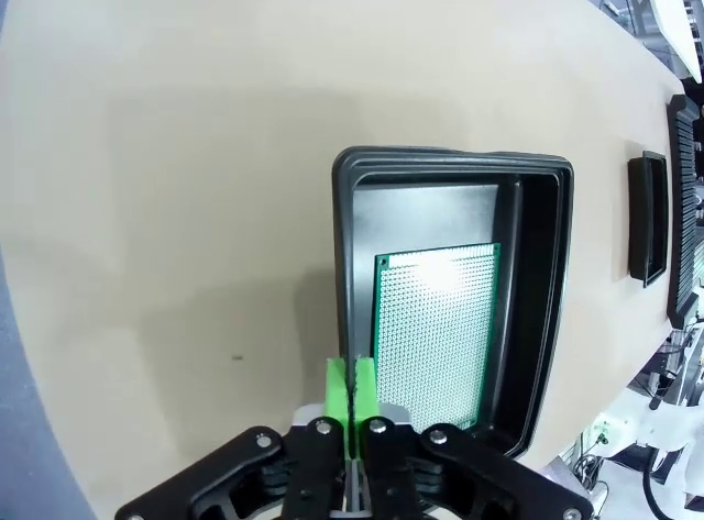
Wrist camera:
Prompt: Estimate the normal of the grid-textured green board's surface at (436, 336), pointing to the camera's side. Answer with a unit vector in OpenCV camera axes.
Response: x=0.44, y=0.26, z=-0.86

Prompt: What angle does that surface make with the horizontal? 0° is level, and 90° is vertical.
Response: 9°

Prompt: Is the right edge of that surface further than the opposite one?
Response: Yes

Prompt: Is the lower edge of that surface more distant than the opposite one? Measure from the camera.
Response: Yes

